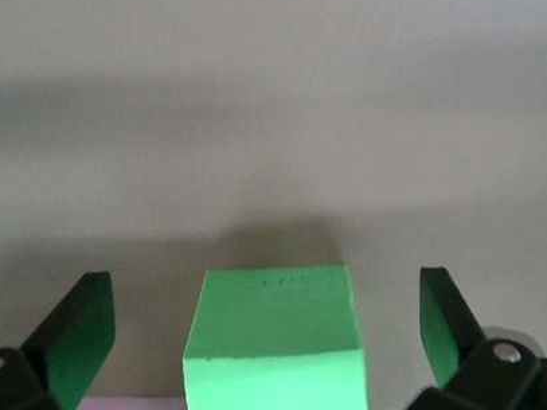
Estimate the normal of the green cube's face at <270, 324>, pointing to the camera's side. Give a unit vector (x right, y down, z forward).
[-0.04, -0.96, -0.28]

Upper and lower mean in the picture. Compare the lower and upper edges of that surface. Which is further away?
The upper edge

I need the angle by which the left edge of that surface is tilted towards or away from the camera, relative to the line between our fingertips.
1° away from the camera

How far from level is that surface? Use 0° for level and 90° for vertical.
86°

